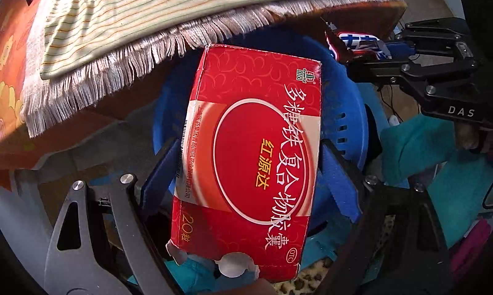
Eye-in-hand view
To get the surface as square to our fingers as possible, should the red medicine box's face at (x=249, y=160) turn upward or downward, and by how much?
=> Turn it downward by 36 degrees.
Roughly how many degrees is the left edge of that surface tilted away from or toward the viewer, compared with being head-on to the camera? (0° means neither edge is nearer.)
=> Toward the viewer by 2 degrees.
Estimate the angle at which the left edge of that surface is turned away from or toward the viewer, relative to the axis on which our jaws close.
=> Toward the viewer by 1 degree.
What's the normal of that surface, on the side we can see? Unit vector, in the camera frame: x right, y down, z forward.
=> (0.02, -0.05, -1.00)
